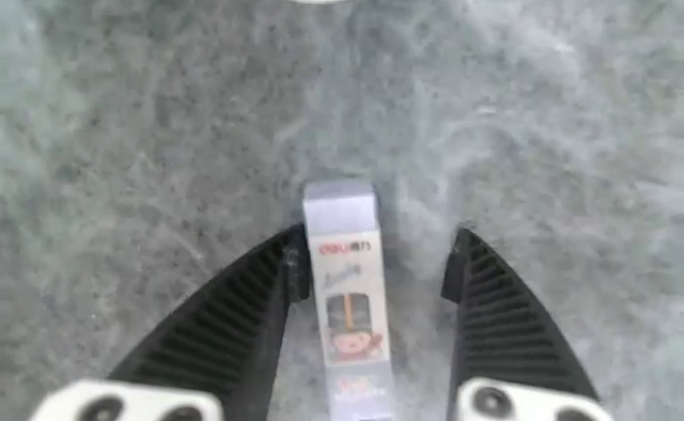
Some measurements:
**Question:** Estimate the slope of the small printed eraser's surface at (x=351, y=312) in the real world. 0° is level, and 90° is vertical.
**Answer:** 5°

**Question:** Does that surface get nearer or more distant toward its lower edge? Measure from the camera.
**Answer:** More distant

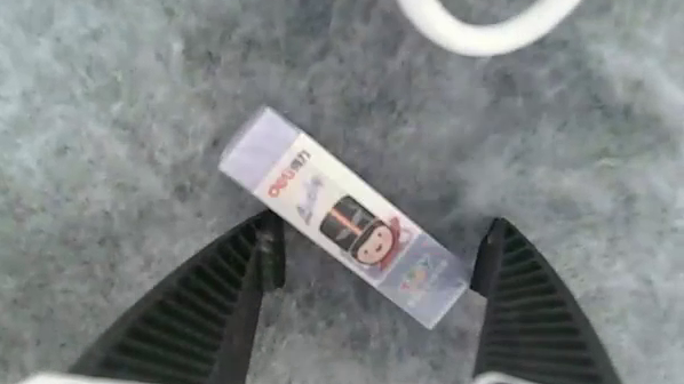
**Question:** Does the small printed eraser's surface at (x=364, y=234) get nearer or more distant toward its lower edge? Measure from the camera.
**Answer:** More distant

